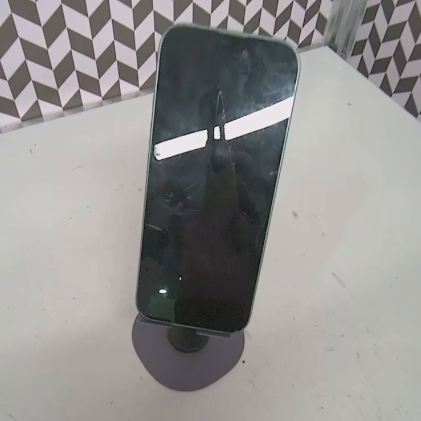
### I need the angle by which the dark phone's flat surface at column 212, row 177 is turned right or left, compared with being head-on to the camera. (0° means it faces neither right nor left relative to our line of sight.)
Right by 1°.

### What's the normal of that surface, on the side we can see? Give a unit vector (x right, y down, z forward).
(0.01, 0.12, -0.99)

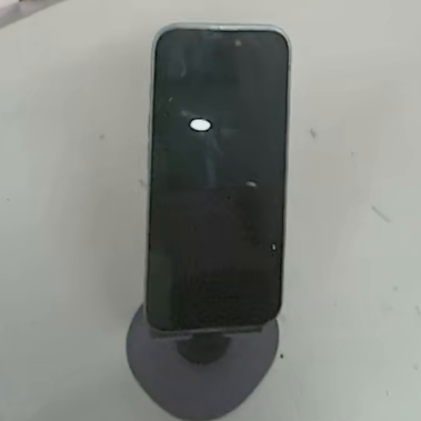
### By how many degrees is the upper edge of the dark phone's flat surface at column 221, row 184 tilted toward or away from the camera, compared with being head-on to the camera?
Toward by 17°.

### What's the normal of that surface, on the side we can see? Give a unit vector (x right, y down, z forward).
(0.10, 0.31, -0.95)

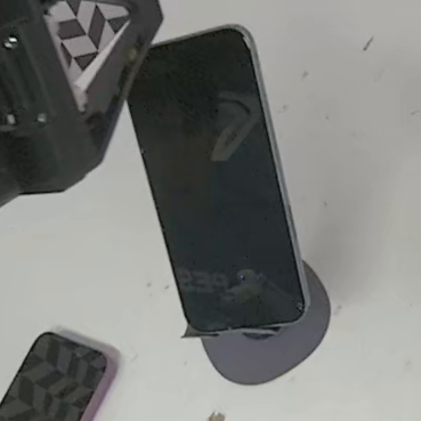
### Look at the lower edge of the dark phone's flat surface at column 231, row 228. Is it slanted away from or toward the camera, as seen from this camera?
Away.

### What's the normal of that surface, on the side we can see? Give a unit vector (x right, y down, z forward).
(-0.24, 0.29, -0.93)

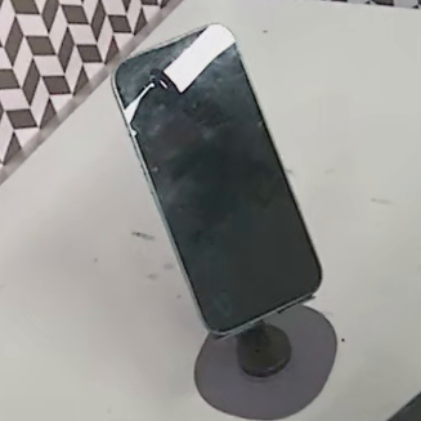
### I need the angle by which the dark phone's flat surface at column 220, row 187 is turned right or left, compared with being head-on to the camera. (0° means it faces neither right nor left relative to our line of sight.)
Right by 12°.

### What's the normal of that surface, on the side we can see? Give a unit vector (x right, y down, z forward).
(0.20, -0.03, -0.98)

